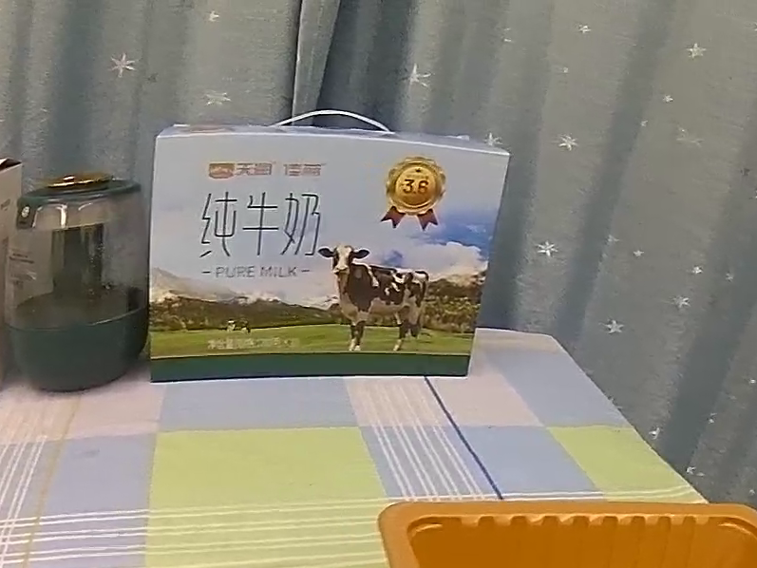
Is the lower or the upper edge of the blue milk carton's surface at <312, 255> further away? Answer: The lower edge.
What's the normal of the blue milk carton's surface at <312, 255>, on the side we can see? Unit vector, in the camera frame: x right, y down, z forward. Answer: [0.18, 0.24, -0.95]
